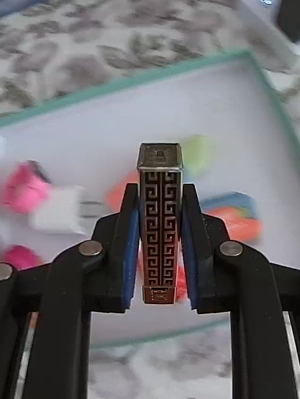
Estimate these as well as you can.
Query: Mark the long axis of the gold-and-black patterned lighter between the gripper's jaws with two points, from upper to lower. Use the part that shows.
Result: (x=159, y=142) and (x=160, y=304)
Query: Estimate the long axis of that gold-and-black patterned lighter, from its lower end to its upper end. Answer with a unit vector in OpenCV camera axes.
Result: x=-0.02, y=-0.87, z=-0.49
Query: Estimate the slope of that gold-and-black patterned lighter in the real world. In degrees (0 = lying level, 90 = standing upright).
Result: 42°
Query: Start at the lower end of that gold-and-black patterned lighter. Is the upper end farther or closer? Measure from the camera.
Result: closer
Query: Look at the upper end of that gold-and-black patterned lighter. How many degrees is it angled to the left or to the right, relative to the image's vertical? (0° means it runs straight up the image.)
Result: 0°
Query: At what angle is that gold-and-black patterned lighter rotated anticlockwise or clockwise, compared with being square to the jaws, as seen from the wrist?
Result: anticlockwise by 1°
